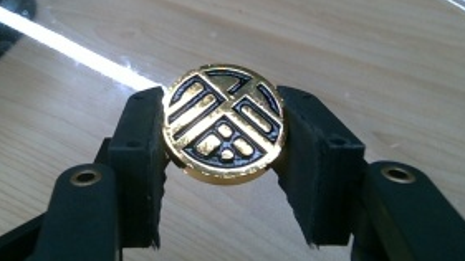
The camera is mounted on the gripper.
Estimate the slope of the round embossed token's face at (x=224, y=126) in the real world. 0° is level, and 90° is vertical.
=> 3 deg
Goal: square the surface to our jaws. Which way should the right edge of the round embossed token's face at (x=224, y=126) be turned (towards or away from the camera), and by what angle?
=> turn it away from the camera by 3 deg
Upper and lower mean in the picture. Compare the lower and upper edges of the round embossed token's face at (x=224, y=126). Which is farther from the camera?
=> the upper edge
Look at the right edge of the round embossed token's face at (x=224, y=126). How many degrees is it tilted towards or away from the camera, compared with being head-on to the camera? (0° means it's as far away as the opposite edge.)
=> away from the camera by 2 deg
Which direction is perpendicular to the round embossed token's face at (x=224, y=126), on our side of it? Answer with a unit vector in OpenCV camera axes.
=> (0.05, -0.44, -0.90)
